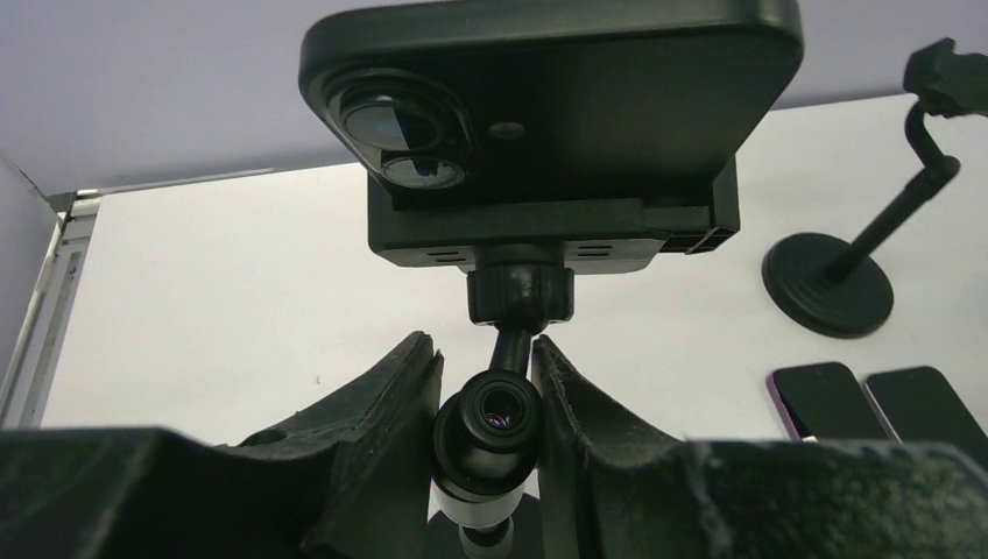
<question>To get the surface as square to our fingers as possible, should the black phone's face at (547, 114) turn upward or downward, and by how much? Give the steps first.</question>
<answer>Normal (right, down, forward): (-0.02, 0.94, -0.35)
Fingers: (0.02, -0.77, 0.64)
Result: Turn it 19 degrees up.</answer>
